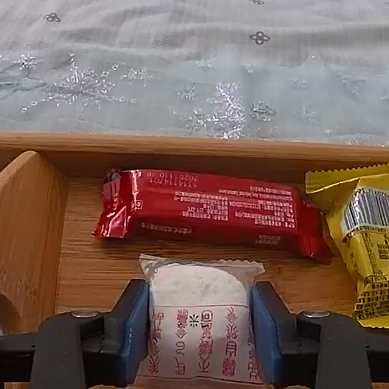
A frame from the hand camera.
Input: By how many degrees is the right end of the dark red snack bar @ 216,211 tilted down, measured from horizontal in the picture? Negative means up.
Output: 7
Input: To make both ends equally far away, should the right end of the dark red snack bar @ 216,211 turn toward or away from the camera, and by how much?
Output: turn it toward the camera by 6 degrees
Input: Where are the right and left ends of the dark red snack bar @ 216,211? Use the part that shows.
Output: 334,225 and 99,195
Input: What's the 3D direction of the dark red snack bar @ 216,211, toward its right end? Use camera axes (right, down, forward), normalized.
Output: x=0.99, y=0.13, z=0.05
